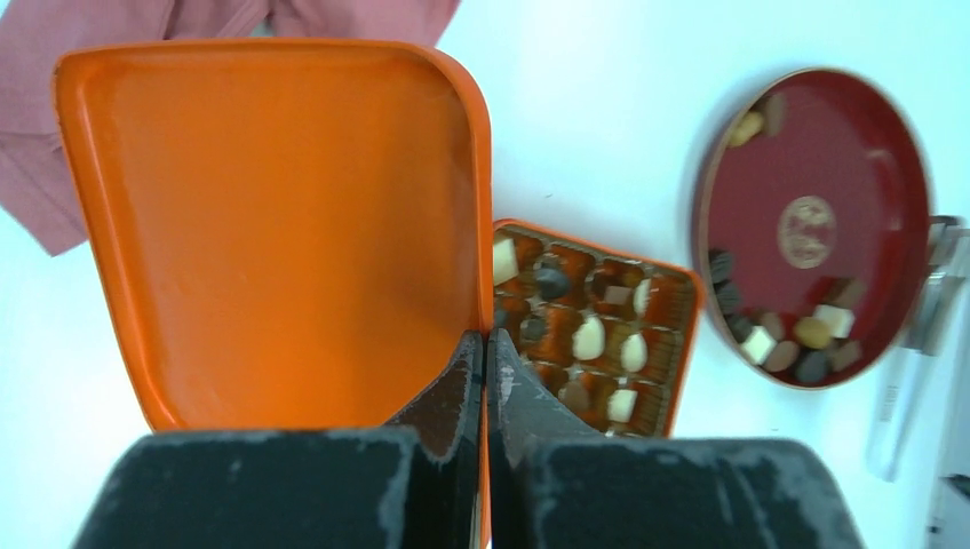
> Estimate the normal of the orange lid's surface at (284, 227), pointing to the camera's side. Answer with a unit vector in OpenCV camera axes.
x=-0.16, y=0.34, z=-0.93
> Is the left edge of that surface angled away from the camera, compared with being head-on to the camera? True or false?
true
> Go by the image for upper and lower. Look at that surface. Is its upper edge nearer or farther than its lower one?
nearer
